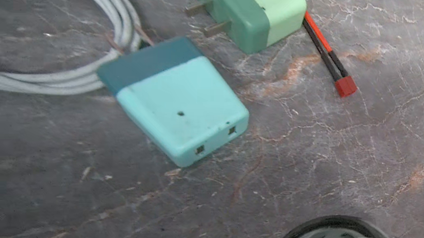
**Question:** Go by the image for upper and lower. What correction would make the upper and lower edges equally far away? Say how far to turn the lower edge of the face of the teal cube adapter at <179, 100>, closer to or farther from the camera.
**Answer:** turn it 25° farther from the camera

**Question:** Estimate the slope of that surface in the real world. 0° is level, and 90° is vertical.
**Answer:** 3°

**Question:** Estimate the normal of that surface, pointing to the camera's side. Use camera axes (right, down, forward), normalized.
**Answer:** x=0.02, y=-0.38, z=-0.92

